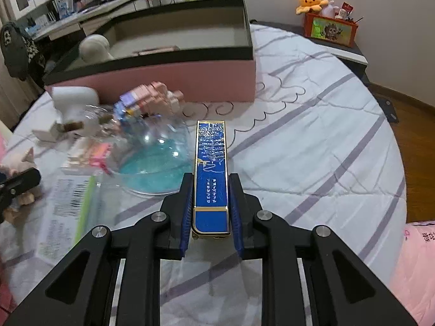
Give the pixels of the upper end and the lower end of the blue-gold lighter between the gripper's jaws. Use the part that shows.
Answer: (208, 120) and (211, 237)
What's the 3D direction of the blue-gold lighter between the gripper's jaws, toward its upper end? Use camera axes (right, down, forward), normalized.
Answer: (-0.04, -0.83, 0.55)
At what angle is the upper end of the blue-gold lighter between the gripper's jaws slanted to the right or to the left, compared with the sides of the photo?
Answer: Left by 1°
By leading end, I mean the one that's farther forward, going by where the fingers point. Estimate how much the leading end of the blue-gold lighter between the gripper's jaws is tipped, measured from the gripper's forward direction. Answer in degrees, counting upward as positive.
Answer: 32
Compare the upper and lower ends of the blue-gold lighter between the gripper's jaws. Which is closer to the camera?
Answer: Lower
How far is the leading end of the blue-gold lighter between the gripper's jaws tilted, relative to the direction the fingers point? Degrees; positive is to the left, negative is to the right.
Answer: 1
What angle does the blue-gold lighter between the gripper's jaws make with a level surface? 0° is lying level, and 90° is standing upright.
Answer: 3°
